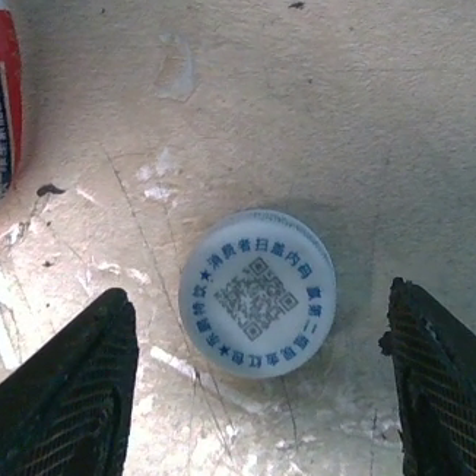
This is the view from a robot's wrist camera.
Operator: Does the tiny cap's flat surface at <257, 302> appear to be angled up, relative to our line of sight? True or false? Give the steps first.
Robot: Normal (right, down, forward): [-0.09, 0.14, -0.99]
Result: False.
